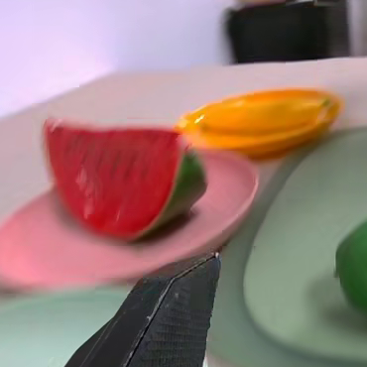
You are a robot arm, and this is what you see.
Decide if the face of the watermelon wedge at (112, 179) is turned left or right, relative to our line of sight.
Left.
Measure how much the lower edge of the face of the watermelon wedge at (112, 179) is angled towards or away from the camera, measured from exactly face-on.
Towards by 2°.
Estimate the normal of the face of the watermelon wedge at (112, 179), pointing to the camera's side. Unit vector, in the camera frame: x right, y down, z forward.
(-0.68, -0.03, -0.73)
